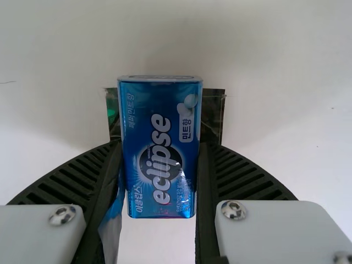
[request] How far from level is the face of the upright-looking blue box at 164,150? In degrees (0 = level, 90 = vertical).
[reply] 1 degree
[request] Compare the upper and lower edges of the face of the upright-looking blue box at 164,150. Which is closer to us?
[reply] Upper
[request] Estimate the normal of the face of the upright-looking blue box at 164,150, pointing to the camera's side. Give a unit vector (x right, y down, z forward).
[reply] x=0.02, y=0.33, z=-0.95
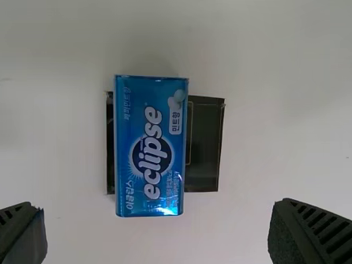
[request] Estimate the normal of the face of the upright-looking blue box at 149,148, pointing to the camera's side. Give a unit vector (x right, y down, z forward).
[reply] x=0.18, y=0.11, z=-0.98
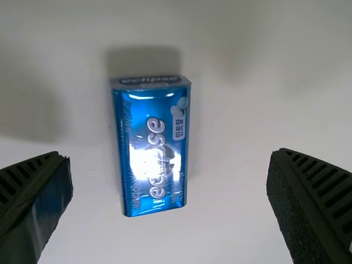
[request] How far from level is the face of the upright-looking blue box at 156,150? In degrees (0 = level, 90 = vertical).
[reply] 1 degree
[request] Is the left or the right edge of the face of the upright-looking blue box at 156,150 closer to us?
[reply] Left
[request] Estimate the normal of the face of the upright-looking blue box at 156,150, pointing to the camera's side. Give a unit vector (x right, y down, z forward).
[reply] x=0.29, y=0.43, z=-0.86
